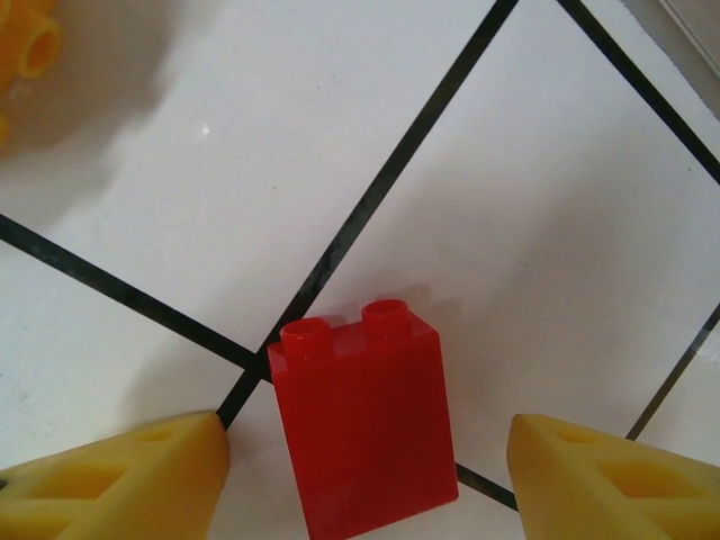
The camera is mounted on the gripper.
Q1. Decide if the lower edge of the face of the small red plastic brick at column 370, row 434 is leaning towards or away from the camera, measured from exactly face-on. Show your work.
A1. Normal (right, down, forward): x=0.24, y=0.20, z=-0.95
Result: Away.

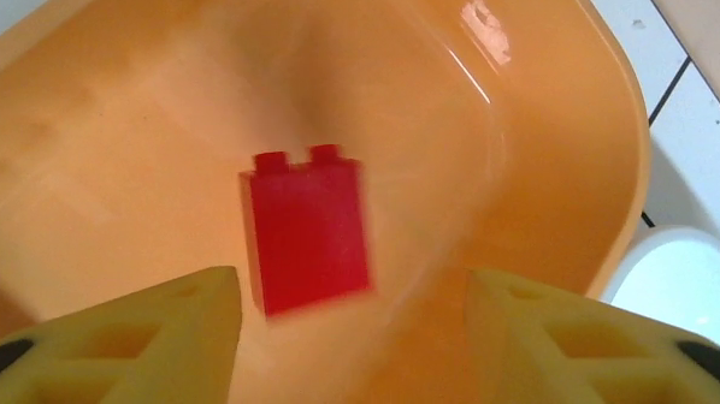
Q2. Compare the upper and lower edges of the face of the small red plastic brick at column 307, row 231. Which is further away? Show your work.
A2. Normal (right, down, forward): x=0.33, y=0.14, z=-0.93
Result: Lower.

